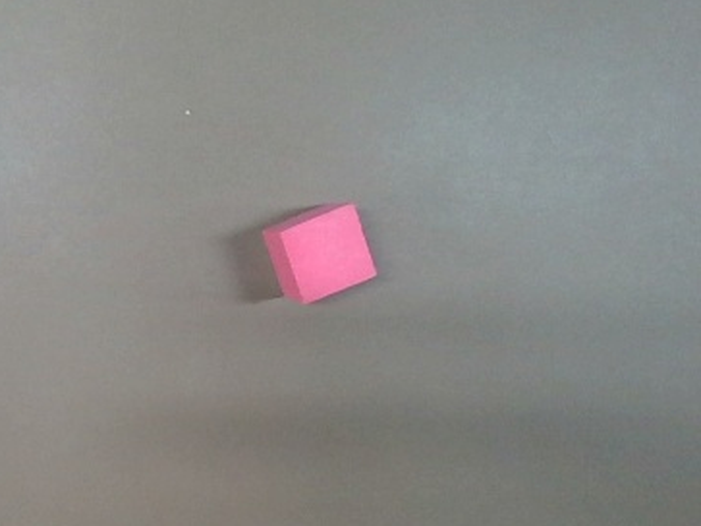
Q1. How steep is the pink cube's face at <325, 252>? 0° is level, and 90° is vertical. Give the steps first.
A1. Normal (right, down, forward): (0.31, 0.06, -0.95)
Up: (0.32, 0.07, -0.95)
Result: 0°

